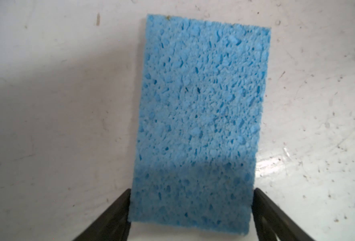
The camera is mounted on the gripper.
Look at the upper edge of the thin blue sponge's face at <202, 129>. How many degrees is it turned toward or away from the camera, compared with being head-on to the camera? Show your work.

Normal (right, down, forward): x=-0.12, y=0.04, z=-0.99
Result: 6° toward

